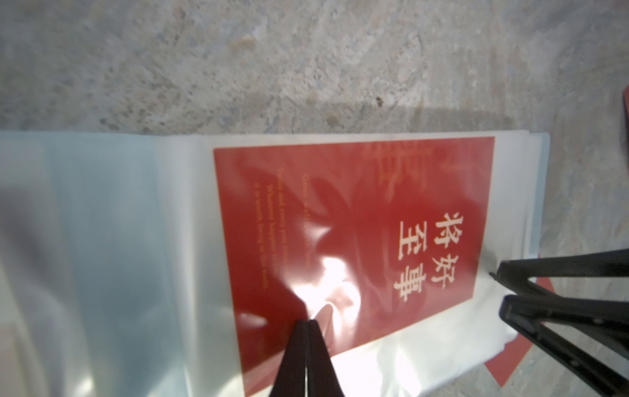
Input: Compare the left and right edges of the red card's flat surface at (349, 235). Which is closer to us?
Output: left
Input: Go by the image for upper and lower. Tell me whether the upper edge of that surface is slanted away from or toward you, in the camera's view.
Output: toward
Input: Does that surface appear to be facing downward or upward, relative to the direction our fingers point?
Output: up
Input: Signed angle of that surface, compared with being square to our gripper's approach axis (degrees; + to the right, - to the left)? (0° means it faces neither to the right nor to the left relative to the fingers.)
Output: 22
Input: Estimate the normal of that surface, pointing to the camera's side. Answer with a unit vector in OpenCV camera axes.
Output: [0.39, 0.10, -0.92]
